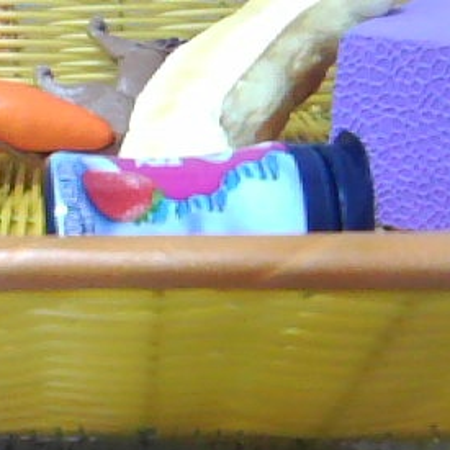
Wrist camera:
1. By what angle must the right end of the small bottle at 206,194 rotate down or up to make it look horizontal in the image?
turn it 2° down
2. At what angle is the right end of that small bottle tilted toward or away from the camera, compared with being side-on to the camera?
10° away
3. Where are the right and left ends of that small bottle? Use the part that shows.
375,188 and 45,199
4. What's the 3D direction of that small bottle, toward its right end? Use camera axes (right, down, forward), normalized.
x=0.98, y=-0.02, z=0.19
